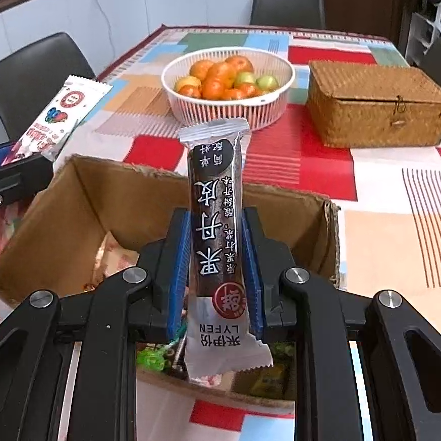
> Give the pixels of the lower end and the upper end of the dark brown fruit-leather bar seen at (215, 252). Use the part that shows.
(220, 382) and (210, 119)
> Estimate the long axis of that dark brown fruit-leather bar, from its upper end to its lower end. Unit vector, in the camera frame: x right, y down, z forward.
x=0.04, y=1.00, z=-0.07
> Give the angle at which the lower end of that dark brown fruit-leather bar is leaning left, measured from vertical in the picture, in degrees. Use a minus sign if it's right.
-2
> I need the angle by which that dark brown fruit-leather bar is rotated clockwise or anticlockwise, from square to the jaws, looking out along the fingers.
3 degrees anticlockwise
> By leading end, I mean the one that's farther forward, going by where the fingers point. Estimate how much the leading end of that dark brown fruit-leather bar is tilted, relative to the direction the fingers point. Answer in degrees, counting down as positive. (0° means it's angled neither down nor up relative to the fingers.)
-55
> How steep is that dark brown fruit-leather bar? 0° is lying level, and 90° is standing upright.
35 degrees
